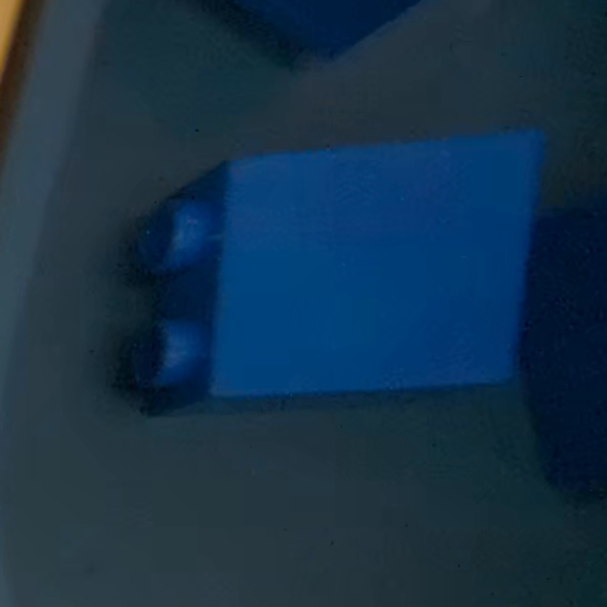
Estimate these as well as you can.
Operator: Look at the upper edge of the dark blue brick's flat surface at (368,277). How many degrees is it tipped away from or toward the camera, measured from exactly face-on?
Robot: 14 deg away.
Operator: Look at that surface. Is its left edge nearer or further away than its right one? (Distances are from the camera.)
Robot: Nearer.
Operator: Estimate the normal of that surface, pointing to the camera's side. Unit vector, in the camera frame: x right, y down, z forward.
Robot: [0.55, -0.19, -0.81]
